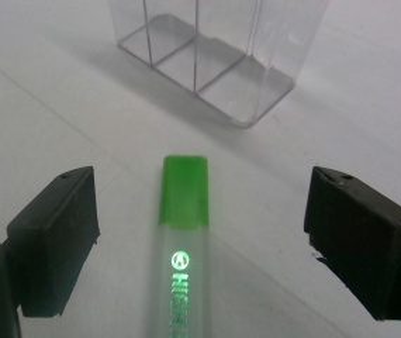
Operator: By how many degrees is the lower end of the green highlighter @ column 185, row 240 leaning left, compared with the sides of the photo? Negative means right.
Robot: -2
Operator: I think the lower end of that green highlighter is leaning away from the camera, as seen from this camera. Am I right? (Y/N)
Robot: N
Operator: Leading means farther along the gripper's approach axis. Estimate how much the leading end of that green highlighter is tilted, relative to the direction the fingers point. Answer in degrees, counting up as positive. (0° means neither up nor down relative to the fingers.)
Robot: 41
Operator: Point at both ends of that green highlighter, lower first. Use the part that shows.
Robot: column 188, row 337 and column 182, row 155
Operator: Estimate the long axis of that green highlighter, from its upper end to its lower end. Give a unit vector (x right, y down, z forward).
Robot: [0.06, 0.86, -0.51]
